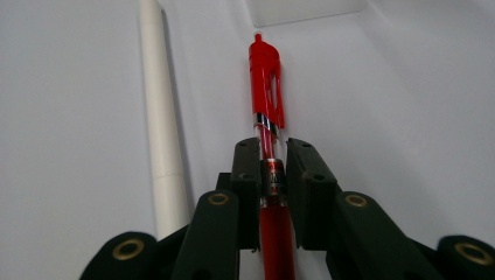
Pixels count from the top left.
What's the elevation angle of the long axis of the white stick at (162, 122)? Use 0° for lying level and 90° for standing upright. 0 degrees
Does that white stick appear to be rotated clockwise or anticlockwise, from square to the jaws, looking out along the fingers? anticlockwise
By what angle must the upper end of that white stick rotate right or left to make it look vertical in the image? turn it right by 6 degrees
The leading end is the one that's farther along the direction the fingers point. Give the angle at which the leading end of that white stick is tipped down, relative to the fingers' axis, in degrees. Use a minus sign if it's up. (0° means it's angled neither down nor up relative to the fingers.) -47
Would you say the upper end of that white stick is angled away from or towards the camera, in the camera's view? away
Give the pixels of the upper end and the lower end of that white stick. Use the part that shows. (149, 0) and (174, 235)
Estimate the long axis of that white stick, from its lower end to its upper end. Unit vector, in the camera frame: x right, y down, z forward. (-0.23, -0.89, 0.40)
